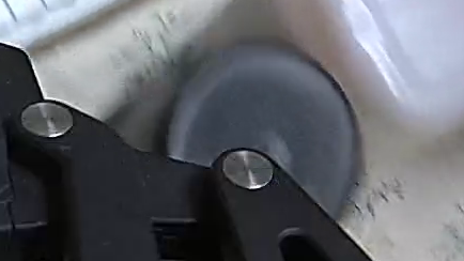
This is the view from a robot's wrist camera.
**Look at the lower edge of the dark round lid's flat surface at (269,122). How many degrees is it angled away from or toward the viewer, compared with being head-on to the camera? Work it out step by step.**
Normal (right, down, forward): [0.47, -0.21, -0.86]
Result: Toward by 15°.

